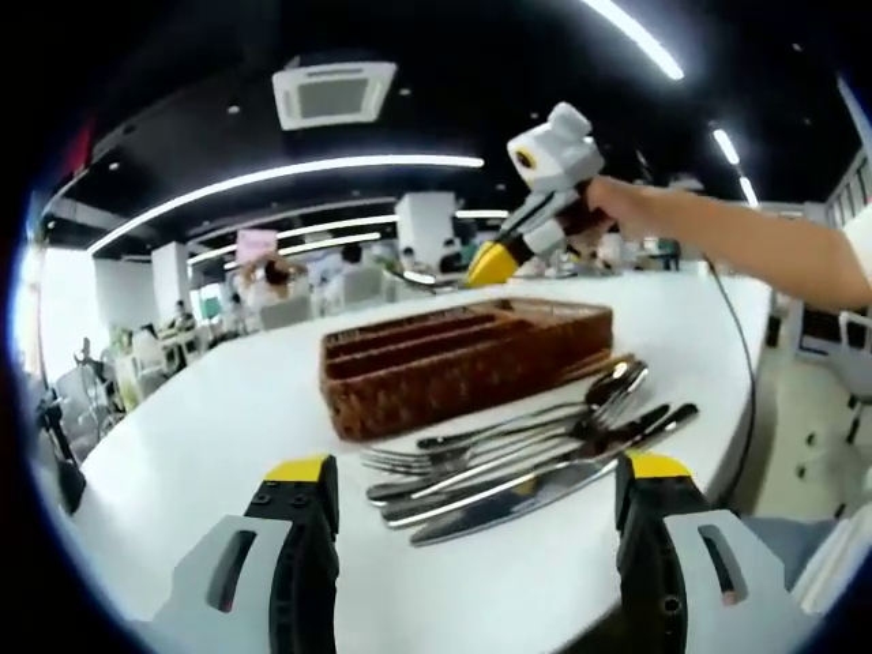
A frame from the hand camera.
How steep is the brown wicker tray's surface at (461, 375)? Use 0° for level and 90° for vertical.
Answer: 84 deg
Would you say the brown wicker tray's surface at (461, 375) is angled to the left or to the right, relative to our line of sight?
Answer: Right
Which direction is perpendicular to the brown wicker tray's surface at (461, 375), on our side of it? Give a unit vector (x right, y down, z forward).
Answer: (0.35, 0.03, -0.94)
